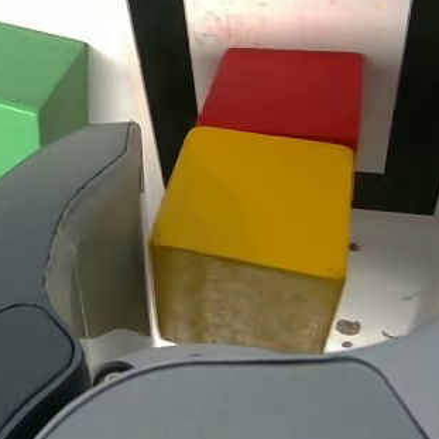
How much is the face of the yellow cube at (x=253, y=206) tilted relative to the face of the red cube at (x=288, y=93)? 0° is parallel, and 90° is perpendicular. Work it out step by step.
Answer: Normal (right, down, forward): (-0.01, -0.65, -0.76)
Other normal: (-0.02, -0.68, -0.73)
Result: 3 deg.
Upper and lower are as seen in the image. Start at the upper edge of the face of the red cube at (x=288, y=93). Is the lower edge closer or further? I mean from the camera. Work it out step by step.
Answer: Normal (right, down, forward): (-0.02, -0.68, -0.73)
Result: Closer.
